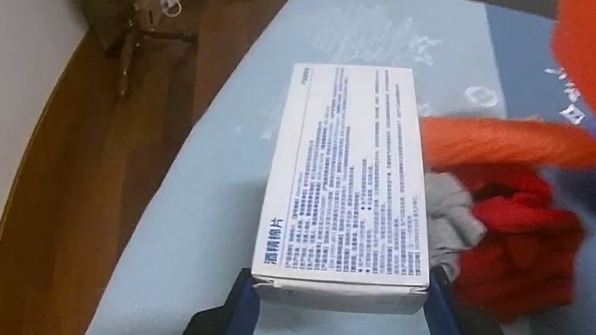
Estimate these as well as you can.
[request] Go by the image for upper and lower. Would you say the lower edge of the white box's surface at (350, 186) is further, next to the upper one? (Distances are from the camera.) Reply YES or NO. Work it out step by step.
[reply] Normal (right, down, forward): x=-0.06, y=-0.60, z=-0.80
Result: NO
